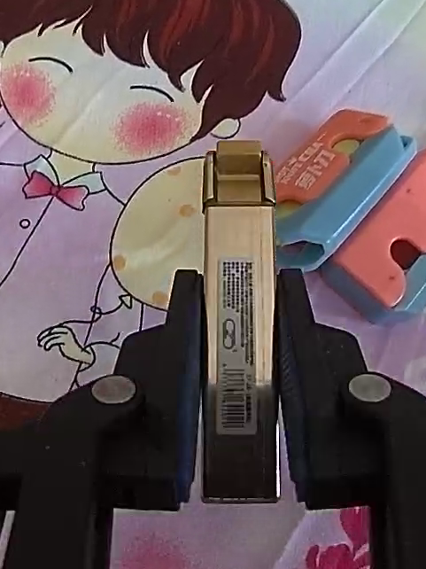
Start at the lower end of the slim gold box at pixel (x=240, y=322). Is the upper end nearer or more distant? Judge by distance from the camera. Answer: More distant.
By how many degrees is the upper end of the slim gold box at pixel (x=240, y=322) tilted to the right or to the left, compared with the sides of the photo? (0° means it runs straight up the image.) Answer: To the left by 1°.
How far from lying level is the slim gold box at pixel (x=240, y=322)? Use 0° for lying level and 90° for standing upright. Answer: 6°.
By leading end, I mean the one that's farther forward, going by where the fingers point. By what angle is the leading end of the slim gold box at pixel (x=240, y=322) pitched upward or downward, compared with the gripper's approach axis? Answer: Upward by 46°.
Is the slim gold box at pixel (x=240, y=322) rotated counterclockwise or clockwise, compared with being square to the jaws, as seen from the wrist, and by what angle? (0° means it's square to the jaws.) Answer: Counterclockwise by 1°.
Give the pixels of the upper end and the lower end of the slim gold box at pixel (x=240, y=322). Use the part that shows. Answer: (x=237, y=140) and (x=243, y=503)
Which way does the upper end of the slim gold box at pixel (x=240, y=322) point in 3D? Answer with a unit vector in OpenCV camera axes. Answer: (0.00, -0.97, 0.25)
